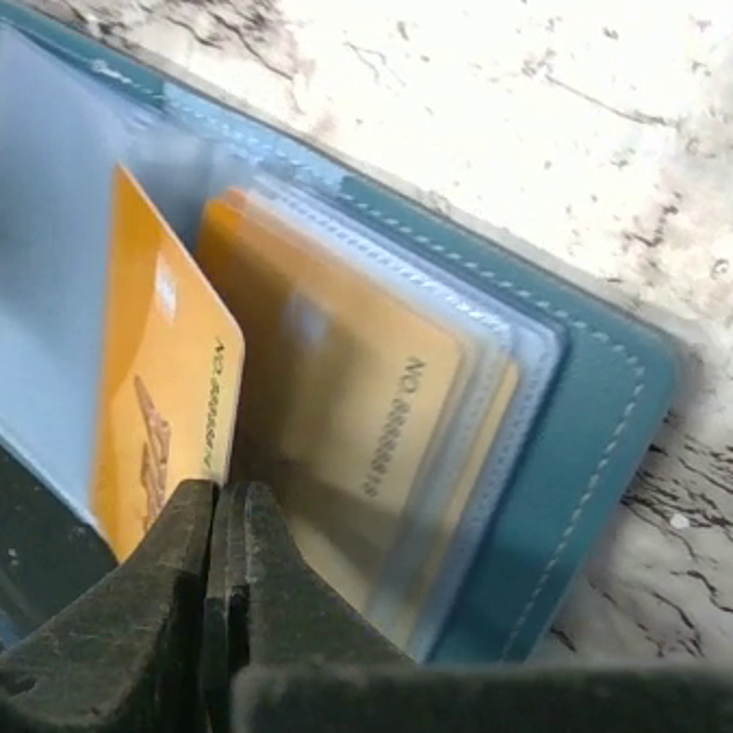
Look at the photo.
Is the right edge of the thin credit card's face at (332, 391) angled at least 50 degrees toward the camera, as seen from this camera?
Nope.
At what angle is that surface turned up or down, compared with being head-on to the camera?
14 degrees down.
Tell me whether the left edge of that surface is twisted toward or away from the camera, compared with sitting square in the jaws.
Away.
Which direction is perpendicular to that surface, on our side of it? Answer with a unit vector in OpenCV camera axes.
(-0.57, 0.17, -0.80)
